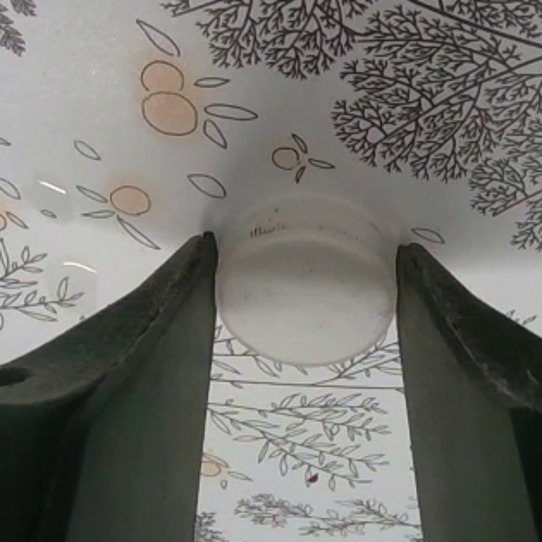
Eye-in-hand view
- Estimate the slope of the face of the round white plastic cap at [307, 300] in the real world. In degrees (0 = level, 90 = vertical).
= 6 deg
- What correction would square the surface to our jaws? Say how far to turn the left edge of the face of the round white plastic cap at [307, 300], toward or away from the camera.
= 0 deg
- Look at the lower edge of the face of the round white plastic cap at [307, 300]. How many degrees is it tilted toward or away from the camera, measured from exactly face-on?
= away from the camera by 39 deg
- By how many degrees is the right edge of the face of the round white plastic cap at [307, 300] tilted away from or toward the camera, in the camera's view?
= toward the camera by 1 deg
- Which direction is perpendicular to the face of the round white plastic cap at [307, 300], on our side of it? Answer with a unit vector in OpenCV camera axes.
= [-0.06, 0.59, -0.80]
